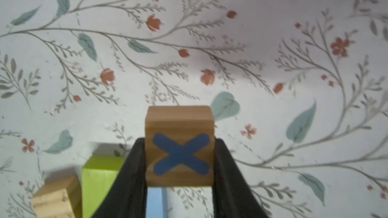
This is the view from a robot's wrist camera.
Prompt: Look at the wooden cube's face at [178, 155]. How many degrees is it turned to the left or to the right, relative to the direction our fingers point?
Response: right by 1 degree

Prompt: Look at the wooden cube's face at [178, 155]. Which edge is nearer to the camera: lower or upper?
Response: upper

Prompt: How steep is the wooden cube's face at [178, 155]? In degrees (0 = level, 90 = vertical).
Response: 6 degrees

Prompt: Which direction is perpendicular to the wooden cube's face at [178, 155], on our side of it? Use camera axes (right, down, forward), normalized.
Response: [0.10, 0.38, -0.92]

